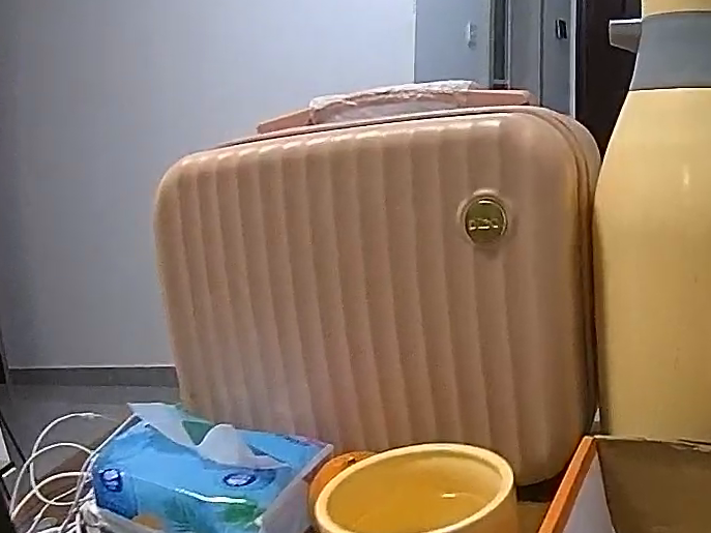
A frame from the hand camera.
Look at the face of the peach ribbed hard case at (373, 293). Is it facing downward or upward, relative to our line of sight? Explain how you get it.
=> Normal (right, down, forward): (-0.44, 0.19, -0.88)
Result: down
